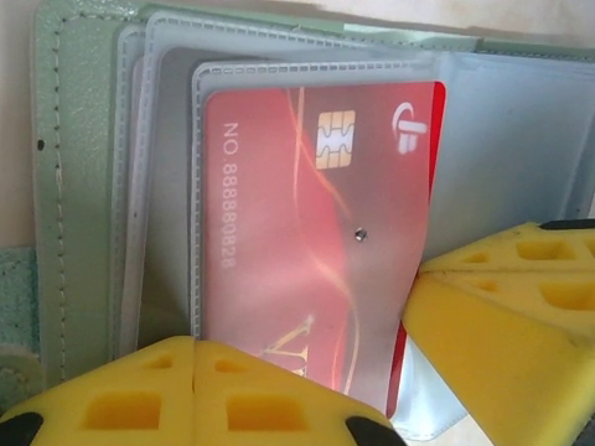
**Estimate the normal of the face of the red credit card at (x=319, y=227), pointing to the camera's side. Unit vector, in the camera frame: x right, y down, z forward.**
x=0.61, y=0.28, z=-0.74

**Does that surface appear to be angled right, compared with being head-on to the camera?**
Yes

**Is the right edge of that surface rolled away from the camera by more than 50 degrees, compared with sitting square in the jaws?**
No

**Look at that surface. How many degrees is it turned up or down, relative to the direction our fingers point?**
Up by 12 degrees

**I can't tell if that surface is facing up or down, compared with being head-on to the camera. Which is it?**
Down

